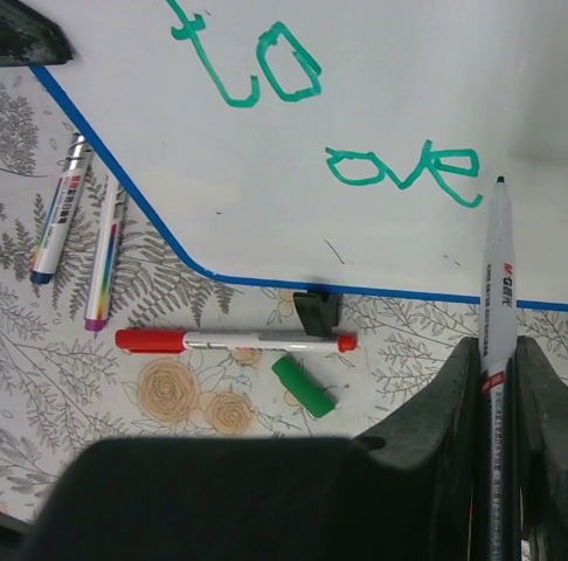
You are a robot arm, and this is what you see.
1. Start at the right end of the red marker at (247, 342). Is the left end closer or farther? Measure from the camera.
farther
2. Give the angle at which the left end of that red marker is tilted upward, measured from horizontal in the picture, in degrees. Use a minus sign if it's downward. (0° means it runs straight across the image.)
1
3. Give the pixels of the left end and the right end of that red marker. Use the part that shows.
(115, 339) and (357, 343)
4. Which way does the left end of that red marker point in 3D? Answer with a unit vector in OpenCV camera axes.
x=-0.88, y=0.00, z=0.48
